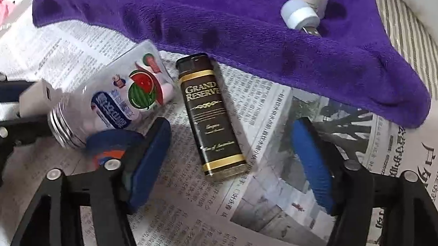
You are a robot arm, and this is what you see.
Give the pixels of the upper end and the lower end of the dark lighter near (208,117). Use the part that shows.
(191,54) and (227,178)

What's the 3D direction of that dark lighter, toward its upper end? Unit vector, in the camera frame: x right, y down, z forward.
[-0.27, -0.89, 0.36]

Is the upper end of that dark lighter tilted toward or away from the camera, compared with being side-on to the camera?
Away from the camera.

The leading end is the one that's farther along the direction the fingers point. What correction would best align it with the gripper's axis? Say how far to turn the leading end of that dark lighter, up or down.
Turn it 39 degrees down.

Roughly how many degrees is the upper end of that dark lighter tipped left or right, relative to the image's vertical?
16 degrees left.

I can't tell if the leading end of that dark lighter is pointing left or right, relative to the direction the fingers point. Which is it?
Left.

